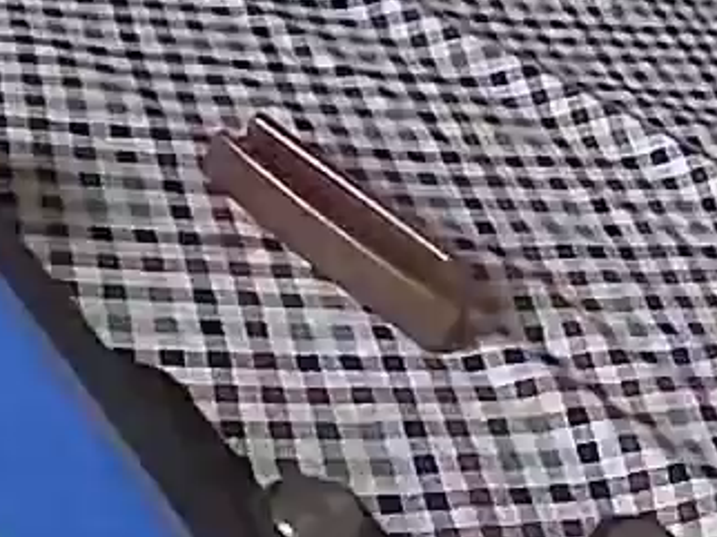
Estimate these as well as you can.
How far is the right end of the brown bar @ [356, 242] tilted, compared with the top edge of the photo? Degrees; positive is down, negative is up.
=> 38
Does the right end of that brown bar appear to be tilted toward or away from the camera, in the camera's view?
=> toward
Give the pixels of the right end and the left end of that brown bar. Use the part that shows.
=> [495, 352] and [212, 134]
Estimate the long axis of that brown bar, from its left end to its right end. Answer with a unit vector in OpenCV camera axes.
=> [0.77, 0.56, -0.30]
